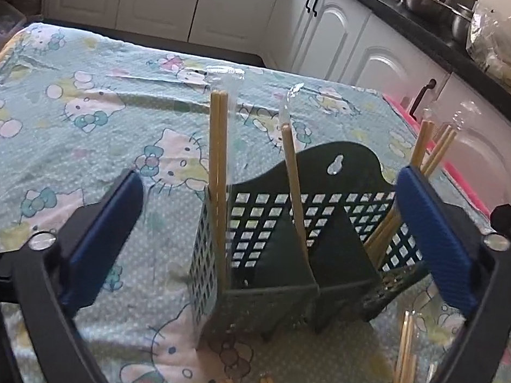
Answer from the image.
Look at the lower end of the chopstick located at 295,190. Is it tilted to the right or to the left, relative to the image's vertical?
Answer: right
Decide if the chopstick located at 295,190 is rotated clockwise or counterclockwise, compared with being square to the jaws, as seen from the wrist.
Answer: CCW
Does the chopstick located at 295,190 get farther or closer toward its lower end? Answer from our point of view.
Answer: farther
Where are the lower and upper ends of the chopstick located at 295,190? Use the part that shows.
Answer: 304,257 and 285,122
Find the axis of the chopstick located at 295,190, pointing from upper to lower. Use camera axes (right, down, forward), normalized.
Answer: x=0.17, y=0.86, z=0.49
